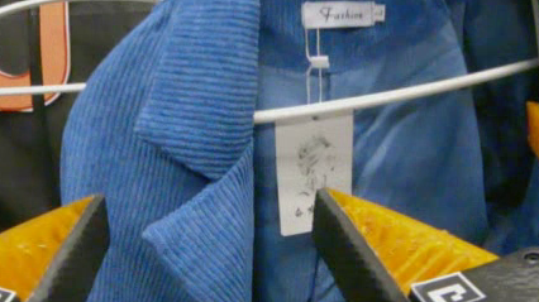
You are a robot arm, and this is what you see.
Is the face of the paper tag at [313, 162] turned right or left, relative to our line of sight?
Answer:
right
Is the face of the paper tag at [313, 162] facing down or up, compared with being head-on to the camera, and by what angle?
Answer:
17 degrees down
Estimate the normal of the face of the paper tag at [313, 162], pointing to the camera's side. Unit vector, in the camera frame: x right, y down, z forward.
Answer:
x=0.27, y=0.24, z=-0.93
